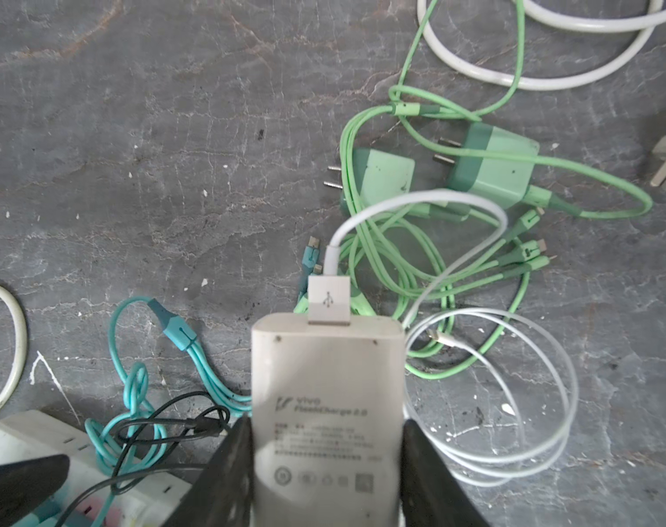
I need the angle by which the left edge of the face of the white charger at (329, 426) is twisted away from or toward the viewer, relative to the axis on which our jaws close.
away from the viewer by 5 degrees
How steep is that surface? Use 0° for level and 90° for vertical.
6 degrees
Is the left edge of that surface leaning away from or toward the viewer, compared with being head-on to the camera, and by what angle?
away from the viewer by 5 degrees
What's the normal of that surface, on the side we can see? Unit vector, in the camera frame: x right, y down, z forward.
x=-0.06, y=-0.04, z=-1.00
